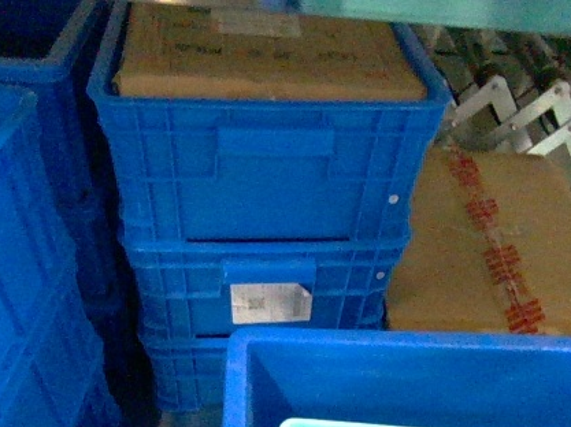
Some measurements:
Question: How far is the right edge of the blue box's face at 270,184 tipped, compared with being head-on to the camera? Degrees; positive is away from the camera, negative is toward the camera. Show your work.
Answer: Normal (right, down, forward): (0.13, 0.58, -0.81)
Result: 8

